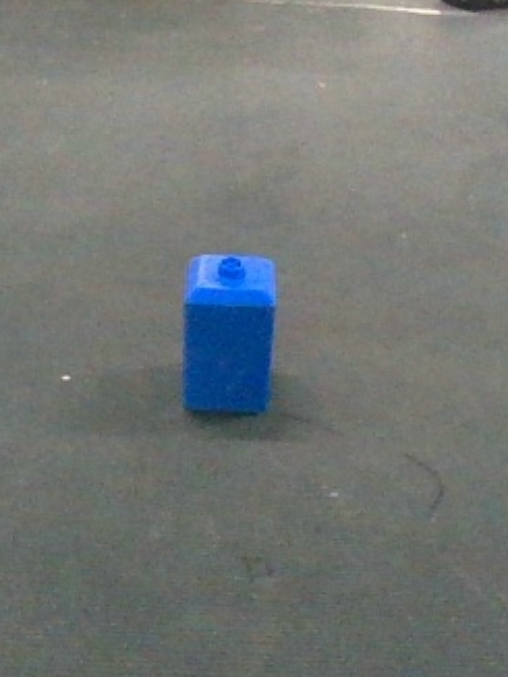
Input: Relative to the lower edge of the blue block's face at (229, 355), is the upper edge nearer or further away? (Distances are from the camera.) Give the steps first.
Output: Normal (right, down, forward): [0.02, 0.56, -0.83]
Result: nearer
